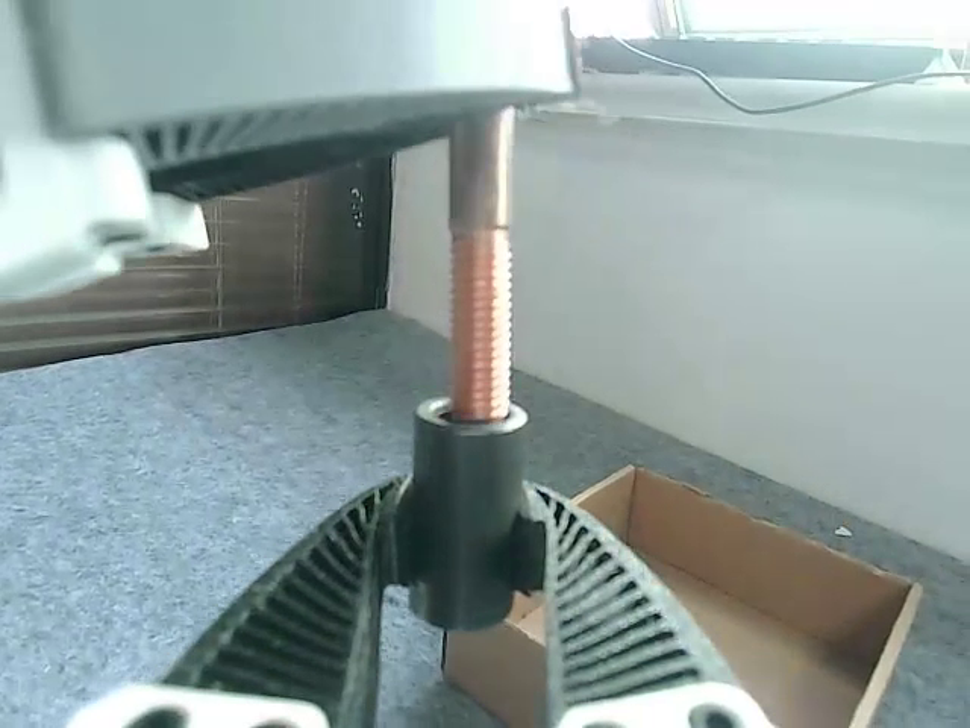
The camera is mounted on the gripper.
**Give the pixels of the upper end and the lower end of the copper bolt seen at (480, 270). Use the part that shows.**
(480, 109) and (480, 420)

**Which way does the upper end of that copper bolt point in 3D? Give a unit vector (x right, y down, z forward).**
[0.00, -0.97, -0.25]

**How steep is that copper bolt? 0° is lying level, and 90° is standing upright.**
83 degrees

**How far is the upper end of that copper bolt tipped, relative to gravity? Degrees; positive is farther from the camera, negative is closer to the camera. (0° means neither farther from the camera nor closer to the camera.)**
6

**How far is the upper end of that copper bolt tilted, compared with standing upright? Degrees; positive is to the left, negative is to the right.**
4

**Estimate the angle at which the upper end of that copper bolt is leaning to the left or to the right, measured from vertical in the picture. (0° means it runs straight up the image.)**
0 degrees

